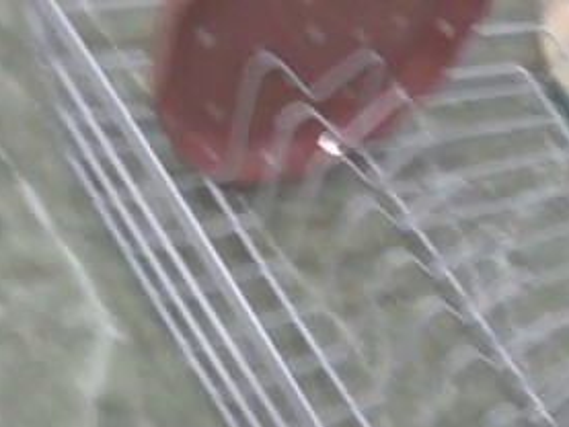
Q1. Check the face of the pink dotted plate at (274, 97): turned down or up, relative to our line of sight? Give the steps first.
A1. Normal (right, down, forward): (0.53, 0.68, -0.51)
Result: Down.

